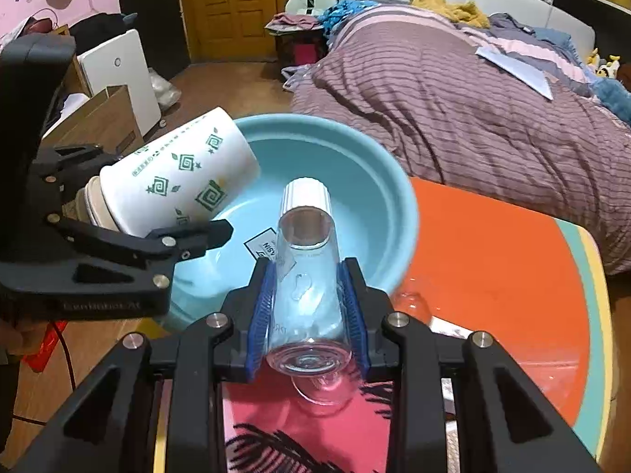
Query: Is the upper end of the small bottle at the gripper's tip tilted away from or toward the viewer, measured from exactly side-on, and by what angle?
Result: Away by 40°
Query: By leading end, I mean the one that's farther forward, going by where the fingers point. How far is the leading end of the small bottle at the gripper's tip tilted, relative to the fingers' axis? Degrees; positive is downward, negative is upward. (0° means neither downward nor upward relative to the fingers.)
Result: -23
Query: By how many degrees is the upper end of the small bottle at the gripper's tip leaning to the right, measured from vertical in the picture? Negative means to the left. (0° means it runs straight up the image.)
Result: -1
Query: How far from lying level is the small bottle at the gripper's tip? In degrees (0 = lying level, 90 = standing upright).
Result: 7°
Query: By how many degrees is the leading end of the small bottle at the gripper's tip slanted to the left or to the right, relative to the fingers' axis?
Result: 0°
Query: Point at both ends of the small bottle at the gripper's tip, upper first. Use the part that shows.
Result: (306,178) and (308,377)
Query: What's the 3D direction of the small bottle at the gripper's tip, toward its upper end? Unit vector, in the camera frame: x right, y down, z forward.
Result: (-0.03, -0.73, 0.68)
